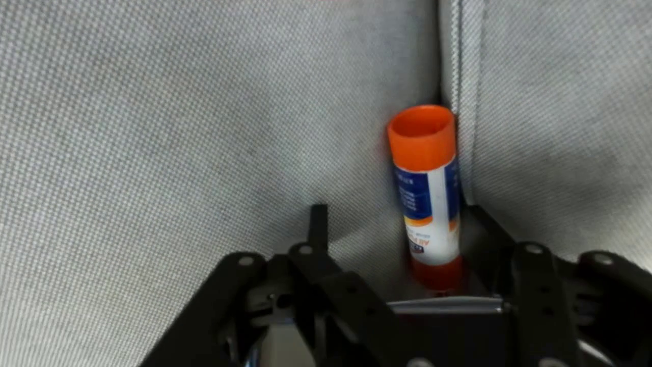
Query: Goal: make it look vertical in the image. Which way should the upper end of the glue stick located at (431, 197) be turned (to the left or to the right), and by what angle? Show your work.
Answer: Ends: upper (424, 104); lower (439, 292)
Result: turn it to the right by 4 degrees
